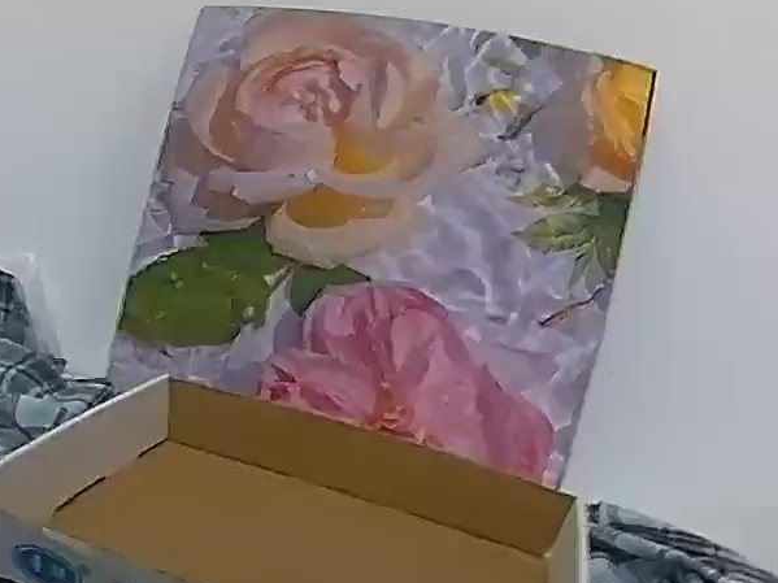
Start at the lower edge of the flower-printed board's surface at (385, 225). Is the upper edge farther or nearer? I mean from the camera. farther
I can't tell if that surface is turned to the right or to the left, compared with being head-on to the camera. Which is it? left
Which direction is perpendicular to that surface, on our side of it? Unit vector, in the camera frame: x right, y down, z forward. [-0.21, -0.16, -0.96]
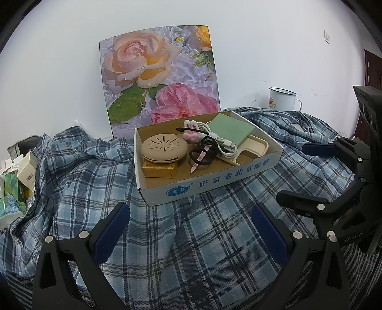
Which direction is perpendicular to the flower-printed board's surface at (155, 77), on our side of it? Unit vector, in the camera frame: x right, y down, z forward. [0.24, 0.33, -0.91]
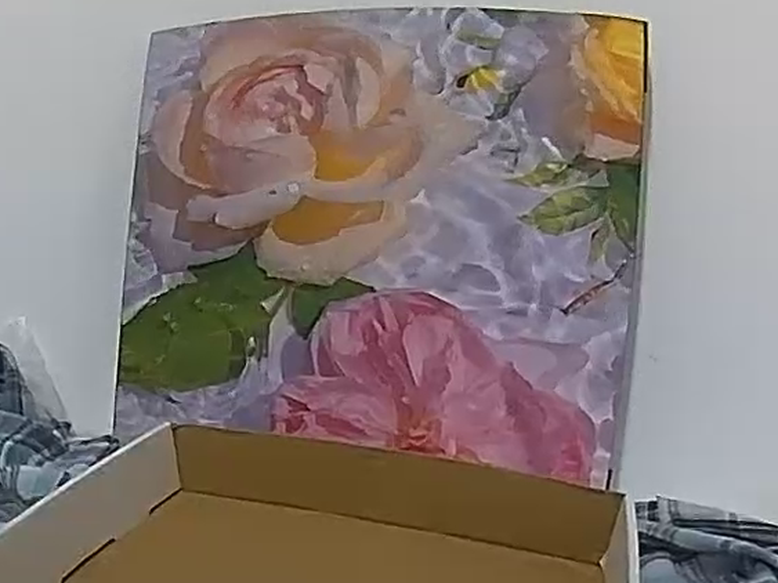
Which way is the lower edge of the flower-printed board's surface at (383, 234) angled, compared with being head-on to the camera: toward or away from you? toward
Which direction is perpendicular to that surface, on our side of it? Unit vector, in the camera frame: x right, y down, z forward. [-0.29, -0.15, -0.94]
